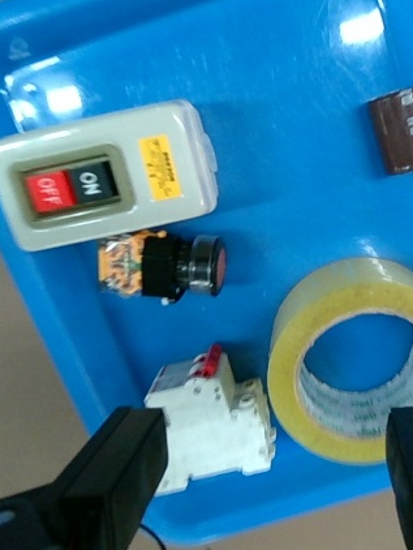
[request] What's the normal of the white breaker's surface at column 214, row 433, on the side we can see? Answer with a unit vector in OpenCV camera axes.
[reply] [-0.11, 0.29, -0.95]
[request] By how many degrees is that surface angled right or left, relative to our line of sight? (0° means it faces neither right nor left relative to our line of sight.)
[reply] left by 6 degrees
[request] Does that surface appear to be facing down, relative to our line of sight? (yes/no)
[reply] yes
